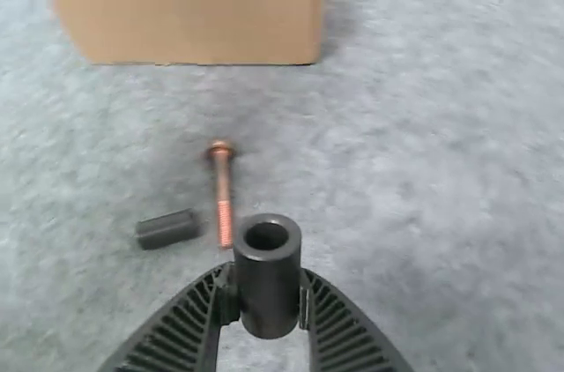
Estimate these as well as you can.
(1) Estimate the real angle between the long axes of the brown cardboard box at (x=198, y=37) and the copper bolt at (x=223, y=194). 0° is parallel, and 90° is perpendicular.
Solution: 79 deg
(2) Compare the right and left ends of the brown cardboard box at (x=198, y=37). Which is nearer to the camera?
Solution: right
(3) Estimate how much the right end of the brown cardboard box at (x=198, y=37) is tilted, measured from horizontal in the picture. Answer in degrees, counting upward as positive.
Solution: 1
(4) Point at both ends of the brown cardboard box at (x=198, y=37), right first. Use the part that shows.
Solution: (x=321, y=36) and (x=61, y=39)
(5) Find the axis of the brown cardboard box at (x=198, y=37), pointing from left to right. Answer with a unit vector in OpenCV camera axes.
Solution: [0.99, 0.02, -0.11]
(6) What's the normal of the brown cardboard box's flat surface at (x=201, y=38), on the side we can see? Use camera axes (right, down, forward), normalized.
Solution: [-0.08, 0.87, -0.48]
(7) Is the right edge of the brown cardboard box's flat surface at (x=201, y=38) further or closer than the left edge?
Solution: closer
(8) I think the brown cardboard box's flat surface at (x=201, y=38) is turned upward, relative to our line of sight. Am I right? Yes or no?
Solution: no
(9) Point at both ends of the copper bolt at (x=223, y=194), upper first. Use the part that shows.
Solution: (x=219, y=140) and (x=226, y=248)
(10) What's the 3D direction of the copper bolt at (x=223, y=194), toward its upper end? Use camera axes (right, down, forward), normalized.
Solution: [-0.11, -0.88, 0.46]
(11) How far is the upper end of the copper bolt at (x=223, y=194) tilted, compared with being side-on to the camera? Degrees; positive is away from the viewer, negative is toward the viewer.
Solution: 27
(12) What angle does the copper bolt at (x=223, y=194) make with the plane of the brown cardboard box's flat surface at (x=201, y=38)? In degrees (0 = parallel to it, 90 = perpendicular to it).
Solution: 79 deg
